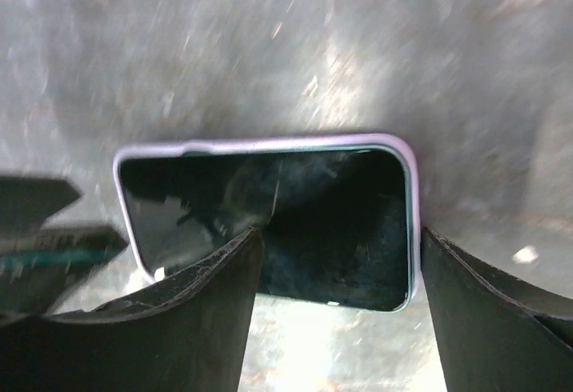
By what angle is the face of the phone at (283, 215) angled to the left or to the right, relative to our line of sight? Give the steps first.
Normal (right, down, forward): (-0.43, 0.33, -0.84)
Result: 28 deg left
